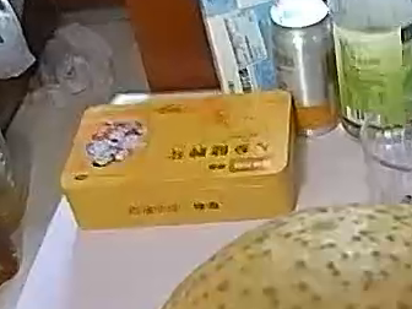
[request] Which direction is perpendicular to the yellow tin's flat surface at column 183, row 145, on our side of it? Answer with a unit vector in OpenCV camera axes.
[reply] [-0.19, -0.73, -0.65]
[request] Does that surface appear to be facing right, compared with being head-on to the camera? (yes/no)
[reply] No.
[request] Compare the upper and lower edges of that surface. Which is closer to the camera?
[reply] Lower.
